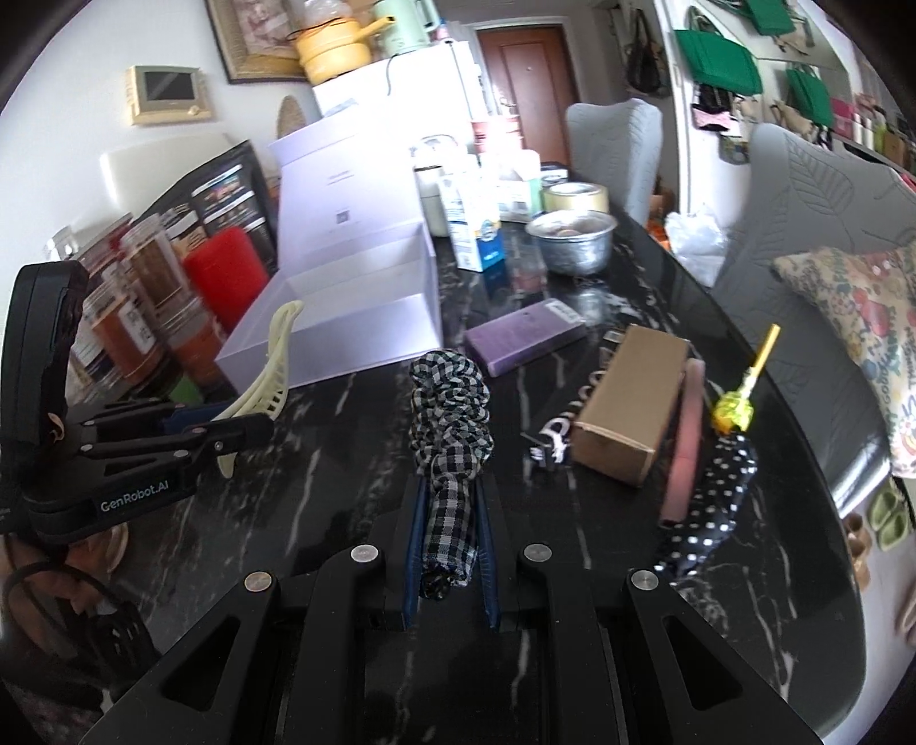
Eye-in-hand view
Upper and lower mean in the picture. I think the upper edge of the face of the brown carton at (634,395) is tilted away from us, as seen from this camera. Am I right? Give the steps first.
Normal (right, down, forward): (-0.22, -0.75, -0.63)
Result: yes
